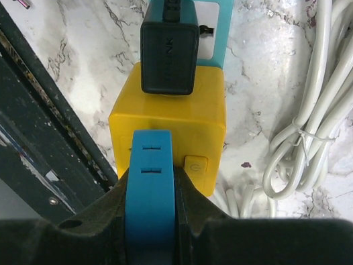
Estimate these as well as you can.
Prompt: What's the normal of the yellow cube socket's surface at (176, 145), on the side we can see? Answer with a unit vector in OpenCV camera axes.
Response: x=-0.10, y=0.60, z=-0.79

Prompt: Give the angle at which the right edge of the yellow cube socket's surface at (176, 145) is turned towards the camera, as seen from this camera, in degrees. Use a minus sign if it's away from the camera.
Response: 7

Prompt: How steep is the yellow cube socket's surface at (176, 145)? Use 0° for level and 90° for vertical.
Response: 1 deg.

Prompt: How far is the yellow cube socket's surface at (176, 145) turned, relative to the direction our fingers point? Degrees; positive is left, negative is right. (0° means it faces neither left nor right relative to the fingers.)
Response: 7

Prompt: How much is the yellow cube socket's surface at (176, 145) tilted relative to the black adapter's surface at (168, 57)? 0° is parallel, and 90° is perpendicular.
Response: 1 deg.

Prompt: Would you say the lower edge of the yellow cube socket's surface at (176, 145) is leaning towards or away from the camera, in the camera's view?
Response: Away.

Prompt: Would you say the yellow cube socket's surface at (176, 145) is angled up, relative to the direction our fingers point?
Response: Yep.

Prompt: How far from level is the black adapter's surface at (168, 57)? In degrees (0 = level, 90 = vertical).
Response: 2 deg.

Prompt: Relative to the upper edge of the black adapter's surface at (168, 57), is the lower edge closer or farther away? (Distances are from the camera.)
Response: Farther away.

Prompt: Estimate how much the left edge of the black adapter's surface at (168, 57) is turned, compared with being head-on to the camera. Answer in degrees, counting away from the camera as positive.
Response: 7

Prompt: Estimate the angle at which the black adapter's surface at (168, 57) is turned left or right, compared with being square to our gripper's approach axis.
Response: Left by 6 deg.

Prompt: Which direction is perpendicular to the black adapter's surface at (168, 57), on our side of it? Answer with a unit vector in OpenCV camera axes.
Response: x=-0.09, y=0.61, z=-0.79

